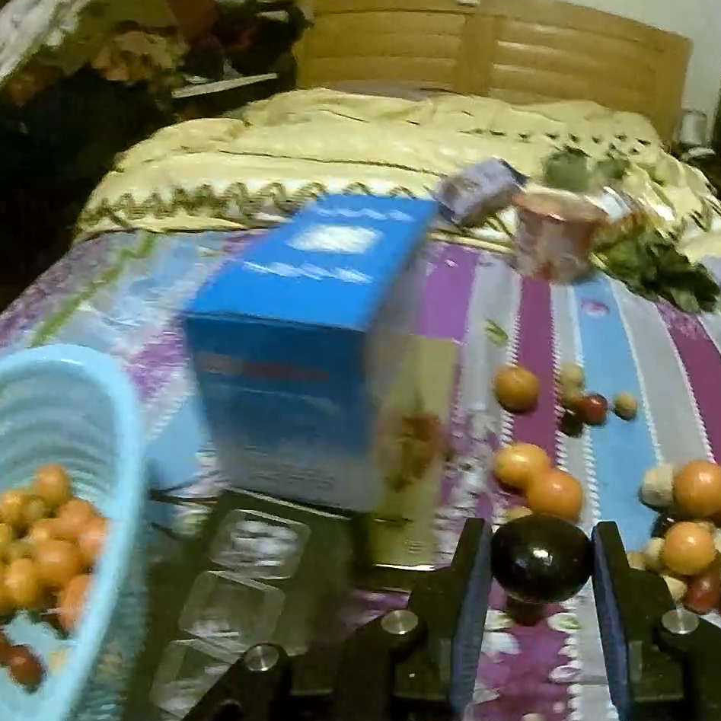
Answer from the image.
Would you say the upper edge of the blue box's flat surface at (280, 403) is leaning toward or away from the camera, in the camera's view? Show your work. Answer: Normal (right, down, forward): (-0.23, 0.54, -0.81)
Result: toward
